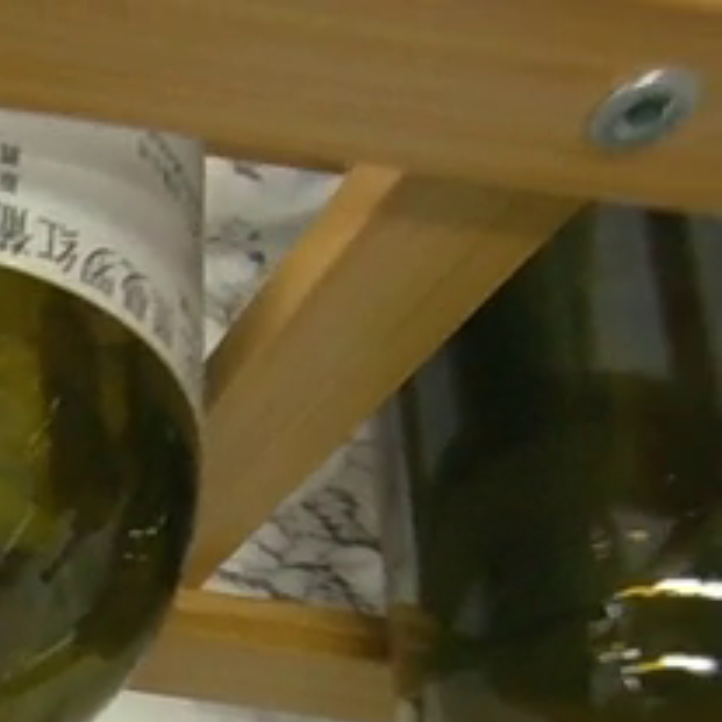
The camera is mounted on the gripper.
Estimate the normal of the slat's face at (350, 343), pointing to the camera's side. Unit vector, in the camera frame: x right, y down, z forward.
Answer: [0.08, 0.77, -0.64]
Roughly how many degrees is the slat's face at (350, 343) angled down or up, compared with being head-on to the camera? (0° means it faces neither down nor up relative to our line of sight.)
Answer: down by 50°
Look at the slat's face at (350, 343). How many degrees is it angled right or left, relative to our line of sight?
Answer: right by 7°
